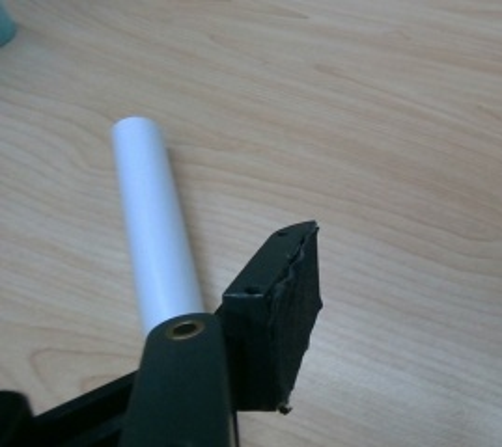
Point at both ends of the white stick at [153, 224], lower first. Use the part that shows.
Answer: [175, 325] and [130, 118]
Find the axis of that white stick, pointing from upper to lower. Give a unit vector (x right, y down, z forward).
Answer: x=0.26, y=0.79, z=-0.55
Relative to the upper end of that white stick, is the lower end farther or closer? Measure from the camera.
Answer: Closer
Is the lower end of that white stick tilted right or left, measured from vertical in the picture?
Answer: Right
